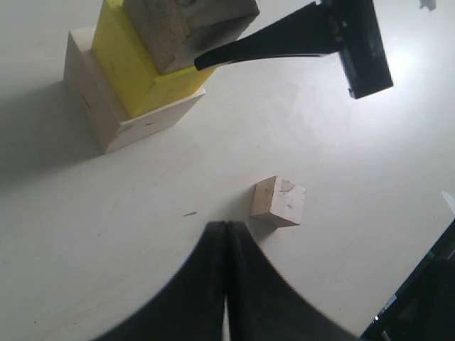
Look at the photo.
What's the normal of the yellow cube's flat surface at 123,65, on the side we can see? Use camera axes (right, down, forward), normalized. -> (-0.72, 0.45, -0.53)
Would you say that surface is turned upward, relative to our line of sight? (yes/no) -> No
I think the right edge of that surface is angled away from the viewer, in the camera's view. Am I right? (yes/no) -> No
